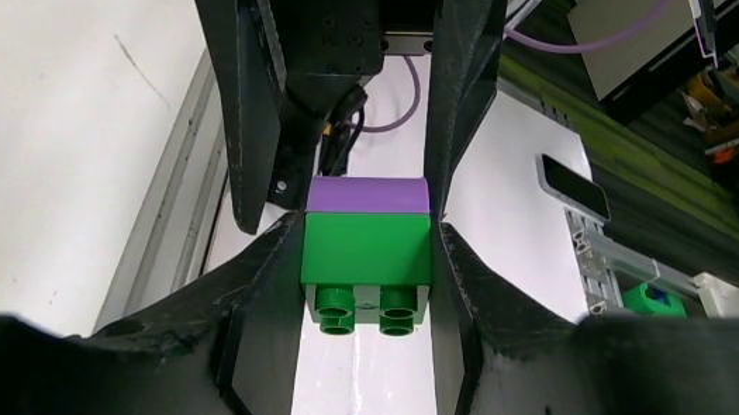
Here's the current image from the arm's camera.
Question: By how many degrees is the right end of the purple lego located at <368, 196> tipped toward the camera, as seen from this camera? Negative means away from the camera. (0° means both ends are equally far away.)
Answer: 1

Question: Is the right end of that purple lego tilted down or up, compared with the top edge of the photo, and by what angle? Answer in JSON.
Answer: {"direction": "none", "degrees": 0}

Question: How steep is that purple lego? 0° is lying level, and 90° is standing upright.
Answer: 31 degrees.

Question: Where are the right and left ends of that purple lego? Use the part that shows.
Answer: <428, 196> and <307, 196>

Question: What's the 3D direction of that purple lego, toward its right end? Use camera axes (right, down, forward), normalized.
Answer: [1.00, 0.00, -0.02]

